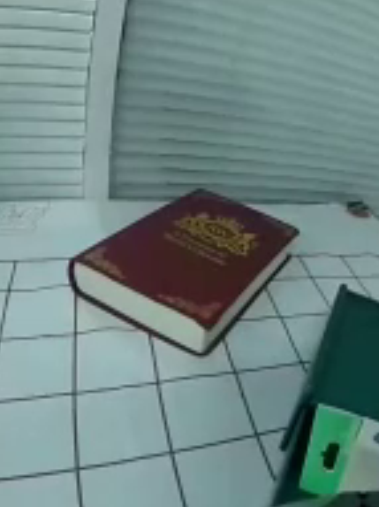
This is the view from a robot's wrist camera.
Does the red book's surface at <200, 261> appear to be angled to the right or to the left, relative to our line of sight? right
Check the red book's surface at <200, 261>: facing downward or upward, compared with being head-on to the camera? up
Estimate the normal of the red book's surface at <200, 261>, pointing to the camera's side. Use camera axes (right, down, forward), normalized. x=0.09, y=-0.83, z=-0.56
